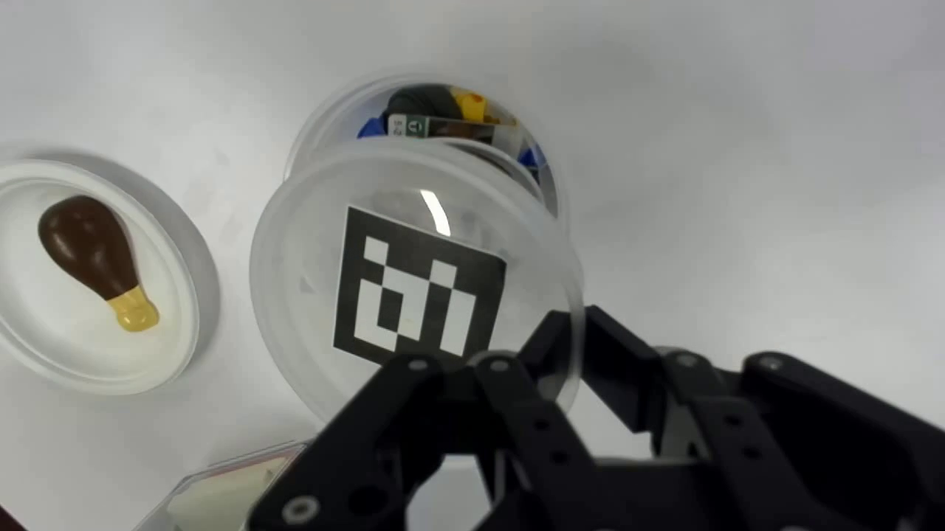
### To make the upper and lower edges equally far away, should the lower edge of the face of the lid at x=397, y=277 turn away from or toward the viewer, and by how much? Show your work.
Normal (right, down, forward): x=-0.15, y=0.37, z=-0.92
Result: Turn it 24 degrees toward the viewer

